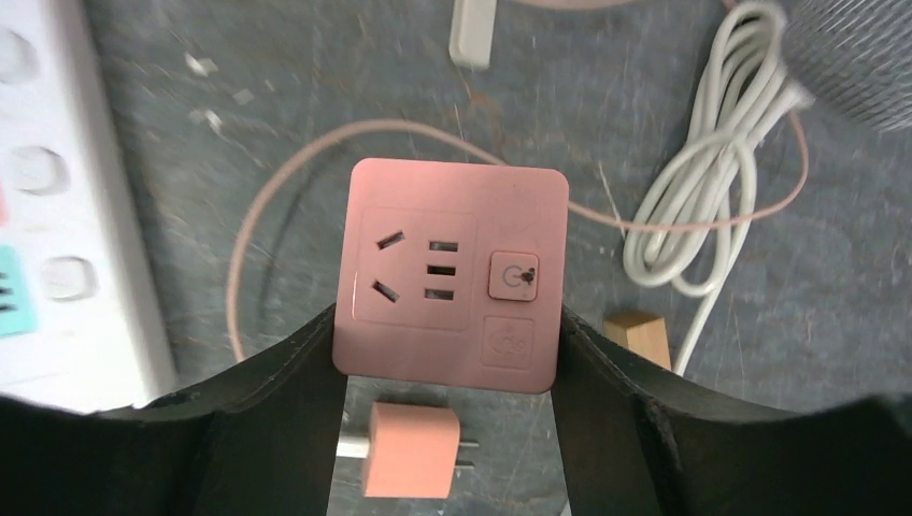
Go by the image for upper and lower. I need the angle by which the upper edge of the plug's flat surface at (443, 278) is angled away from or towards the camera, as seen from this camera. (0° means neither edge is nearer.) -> Away by 1 deg
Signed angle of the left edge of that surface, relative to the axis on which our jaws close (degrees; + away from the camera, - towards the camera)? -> 4
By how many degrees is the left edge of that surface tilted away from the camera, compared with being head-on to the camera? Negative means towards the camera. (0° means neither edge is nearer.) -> 5
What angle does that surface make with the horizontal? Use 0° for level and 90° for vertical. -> 21 deg
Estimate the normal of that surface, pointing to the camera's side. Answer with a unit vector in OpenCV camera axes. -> x=-0.07, y=-0.06, z=-1.00
